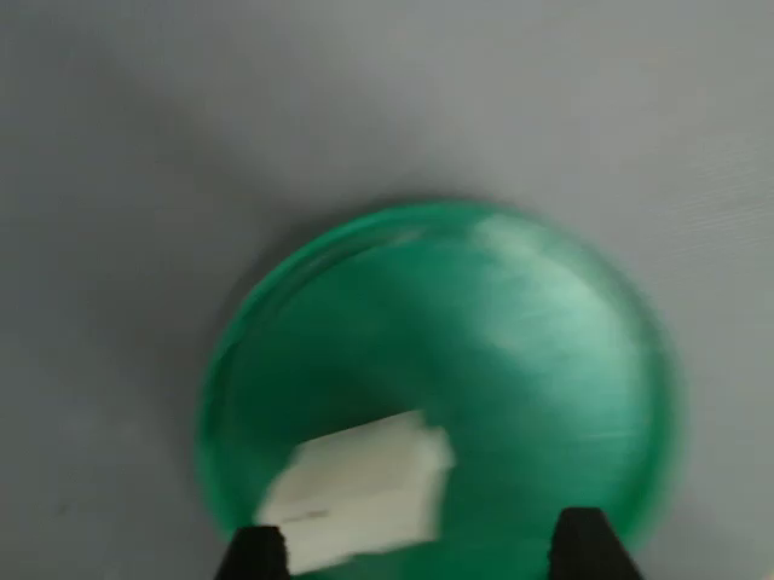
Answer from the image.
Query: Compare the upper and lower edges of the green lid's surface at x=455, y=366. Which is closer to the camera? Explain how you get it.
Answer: Normal (right, down, forward): (-0.01, 0.28, -0.96)
Result: upper
